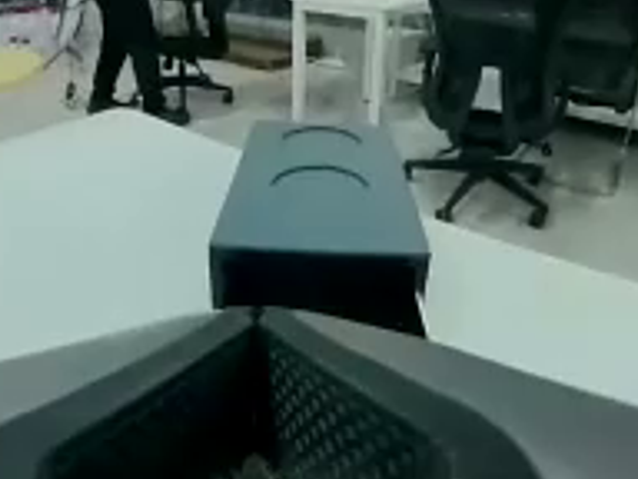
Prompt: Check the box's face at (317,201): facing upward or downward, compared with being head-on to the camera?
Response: Up.

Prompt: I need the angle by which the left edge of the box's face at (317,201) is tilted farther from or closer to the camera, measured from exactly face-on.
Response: 4° closer.

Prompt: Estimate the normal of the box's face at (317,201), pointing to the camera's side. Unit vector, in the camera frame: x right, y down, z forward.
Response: [0.04, -0.83, -0.56]

